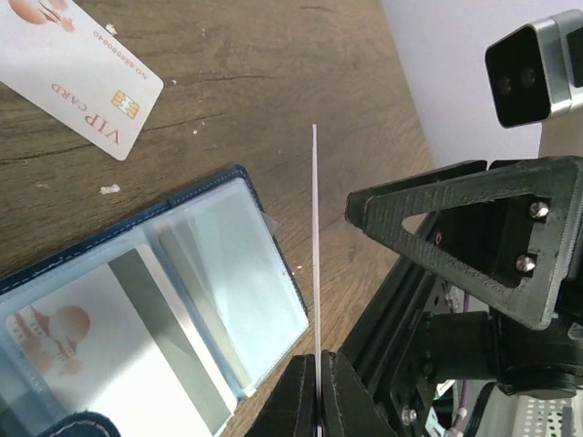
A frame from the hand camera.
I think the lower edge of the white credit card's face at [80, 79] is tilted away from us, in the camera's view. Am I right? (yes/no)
No.
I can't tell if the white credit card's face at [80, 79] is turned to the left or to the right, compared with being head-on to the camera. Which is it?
To the right.
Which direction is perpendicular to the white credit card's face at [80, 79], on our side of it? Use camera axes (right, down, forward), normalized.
(0.76, -0.22, -0.60)
